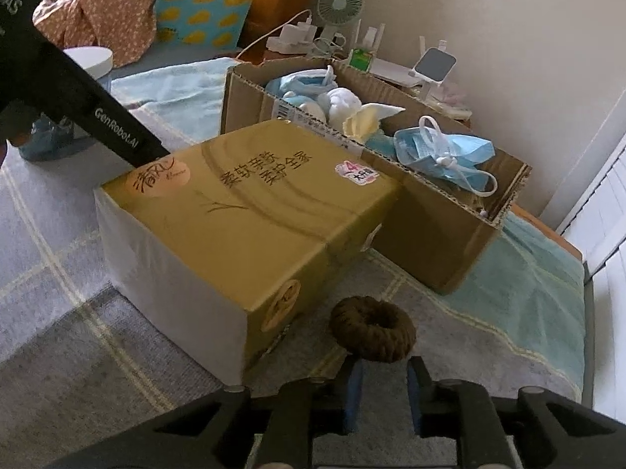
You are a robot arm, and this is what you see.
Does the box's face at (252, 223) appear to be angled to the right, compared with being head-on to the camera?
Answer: Yep
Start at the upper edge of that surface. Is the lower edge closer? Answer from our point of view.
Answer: Yep
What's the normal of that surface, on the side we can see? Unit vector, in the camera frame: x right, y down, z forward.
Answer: [0.24, -0.73, -0.64]
